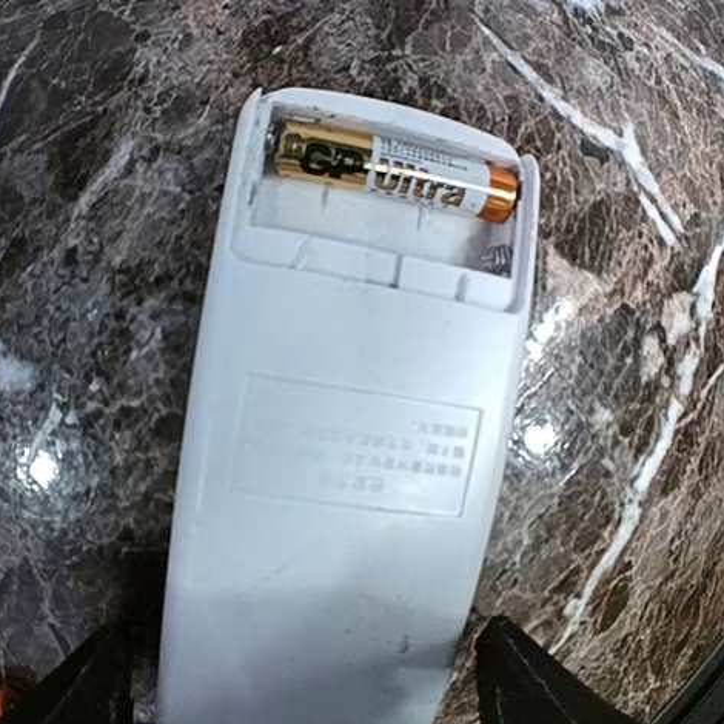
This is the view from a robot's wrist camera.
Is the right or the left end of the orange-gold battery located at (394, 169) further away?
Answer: the right end
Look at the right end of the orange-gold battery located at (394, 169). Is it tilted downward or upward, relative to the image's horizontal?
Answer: downward
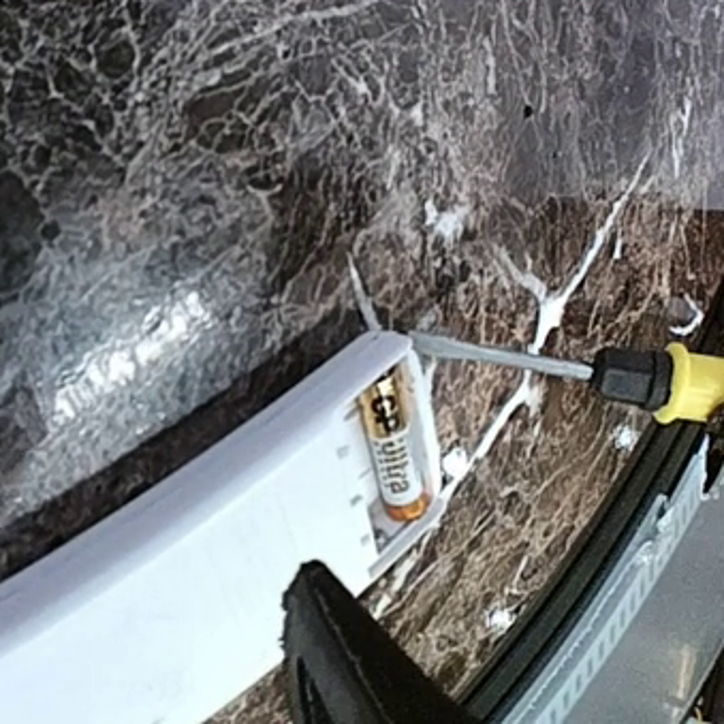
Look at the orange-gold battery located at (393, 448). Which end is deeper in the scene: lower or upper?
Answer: the lower end
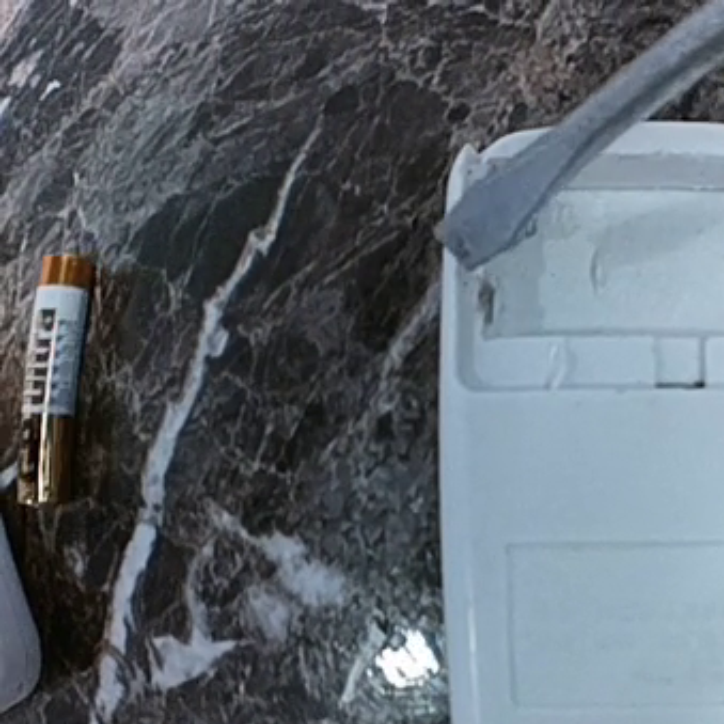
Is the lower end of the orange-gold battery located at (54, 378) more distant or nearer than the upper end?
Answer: nearer
